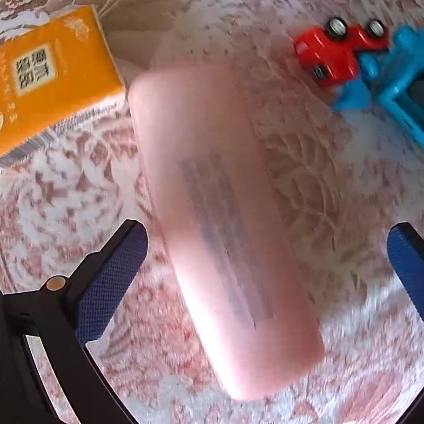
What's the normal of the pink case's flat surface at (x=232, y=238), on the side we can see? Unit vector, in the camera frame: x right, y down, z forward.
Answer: (0.17, -0.07, -0.98)
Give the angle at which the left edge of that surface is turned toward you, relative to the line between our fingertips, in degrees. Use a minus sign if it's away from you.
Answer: 20
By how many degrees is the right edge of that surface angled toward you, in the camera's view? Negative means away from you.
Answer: -14
